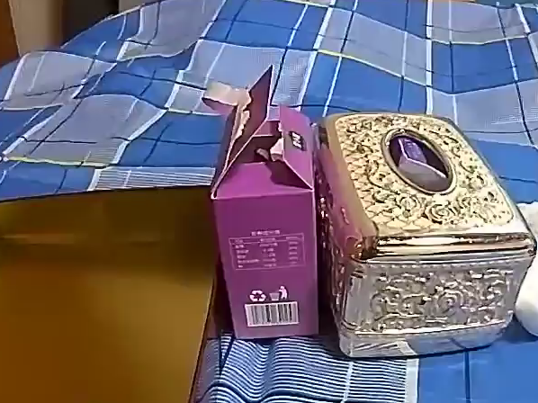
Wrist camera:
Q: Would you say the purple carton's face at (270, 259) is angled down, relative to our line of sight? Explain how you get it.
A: Normal (right, down, forward): [0.01, 0.53, -0.85]
Result: yes
